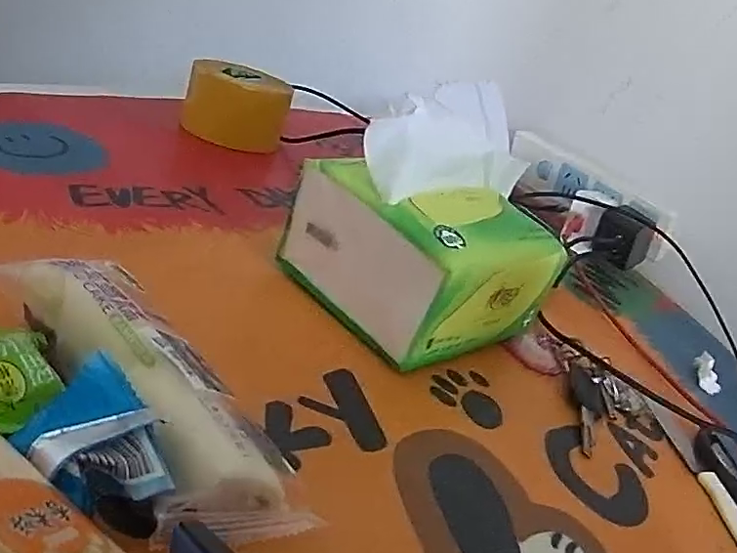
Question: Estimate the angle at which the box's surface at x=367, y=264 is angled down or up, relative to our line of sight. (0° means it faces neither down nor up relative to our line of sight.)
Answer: 6° down

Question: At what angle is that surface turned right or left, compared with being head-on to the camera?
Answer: 39° left

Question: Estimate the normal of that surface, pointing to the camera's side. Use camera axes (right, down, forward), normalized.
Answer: [-0.62, 0.10, -0.78]

